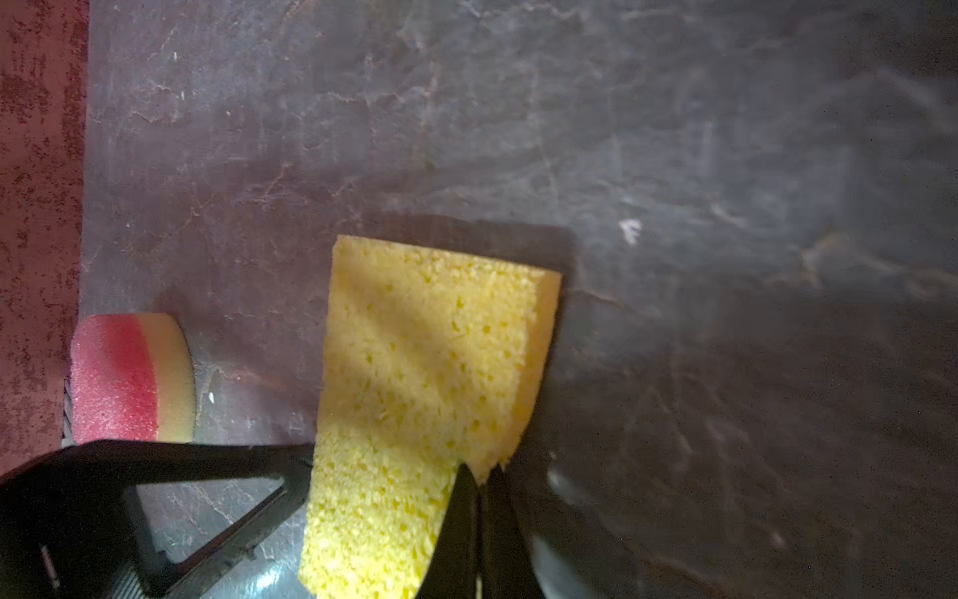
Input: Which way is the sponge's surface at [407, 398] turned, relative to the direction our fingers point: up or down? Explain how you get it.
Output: Normal (right, down, forward): (-0.53, 0.02, -0.85)
Fingers: (-0.03, -0.47, 0.88)
Result: up
